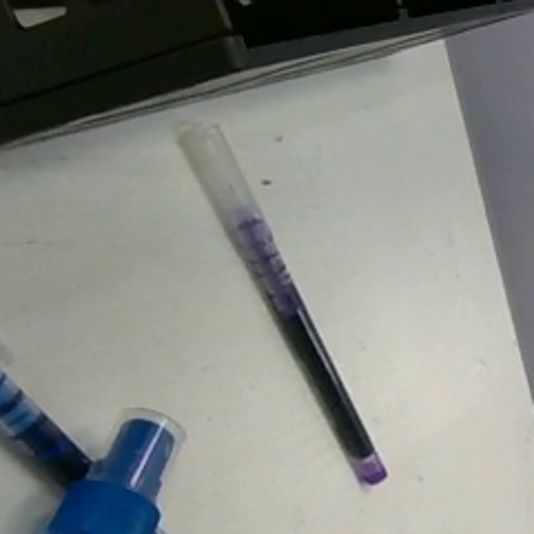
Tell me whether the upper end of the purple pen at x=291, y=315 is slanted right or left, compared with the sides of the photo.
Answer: left
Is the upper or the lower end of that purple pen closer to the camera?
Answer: the upper end
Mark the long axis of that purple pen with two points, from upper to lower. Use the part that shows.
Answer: x=196, y=124 and x=376, y=483
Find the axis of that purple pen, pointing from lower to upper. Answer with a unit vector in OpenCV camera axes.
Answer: [-0.40, -0.89, -0.21]
